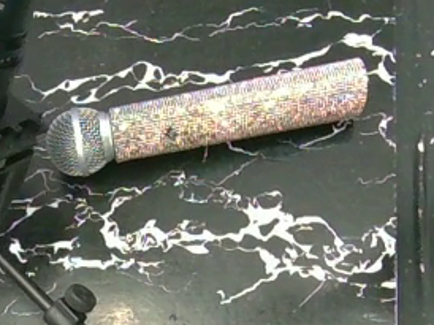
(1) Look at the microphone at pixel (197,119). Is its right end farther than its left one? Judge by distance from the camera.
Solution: Yes.
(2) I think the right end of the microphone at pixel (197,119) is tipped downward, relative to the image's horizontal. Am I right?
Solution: No.
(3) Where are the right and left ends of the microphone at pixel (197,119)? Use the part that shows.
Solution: (366,86) and (47,150)
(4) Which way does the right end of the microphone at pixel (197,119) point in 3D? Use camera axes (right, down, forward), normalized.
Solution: x=0.97, y=-0.15, z=0.19
